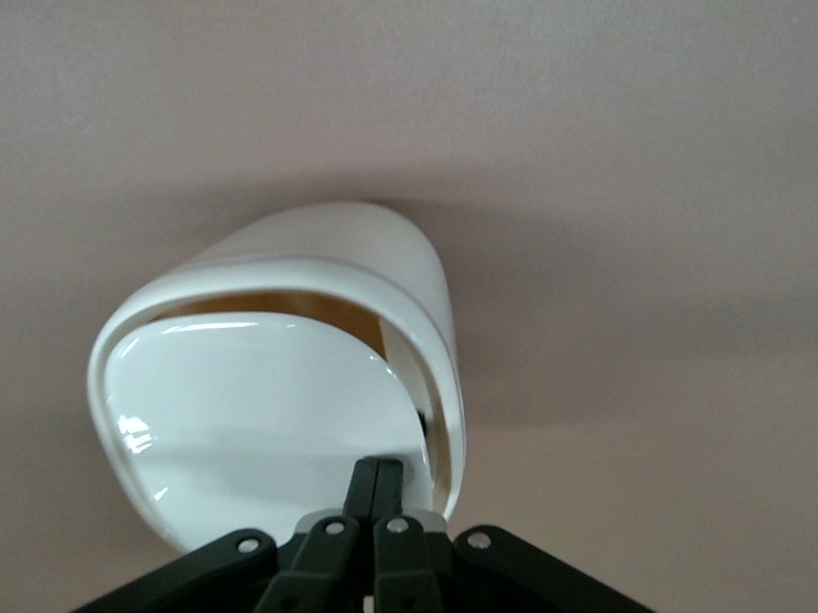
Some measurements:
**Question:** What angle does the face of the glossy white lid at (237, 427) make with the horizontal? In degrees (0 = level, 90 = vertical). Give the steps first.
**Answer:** Normal (right, down, forward): [-0.14, 0.38, -0.92]
Up: [-0.06, 0.39, -0.92]
Result: 5 degrees.

